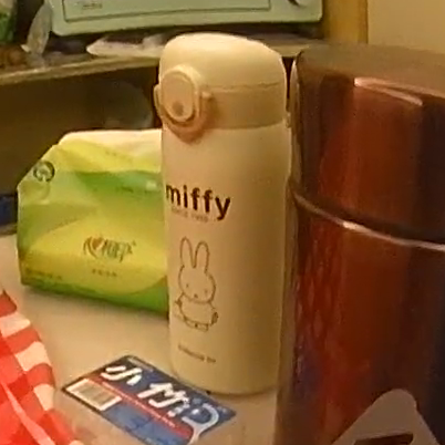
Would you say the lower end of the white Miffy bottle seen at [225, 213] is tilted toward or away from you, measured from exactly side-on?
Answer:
away from me
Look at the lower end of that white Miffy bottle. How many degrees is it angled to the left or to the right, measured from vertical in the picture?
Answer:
0 deg
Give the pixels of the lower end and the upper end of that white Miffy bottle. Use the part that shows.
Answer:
[220, 394] and [220, 33]
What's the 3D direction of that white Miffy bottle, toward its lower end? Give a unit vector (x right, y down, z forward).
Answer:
x=-0.03, y=0.94, z=0.34
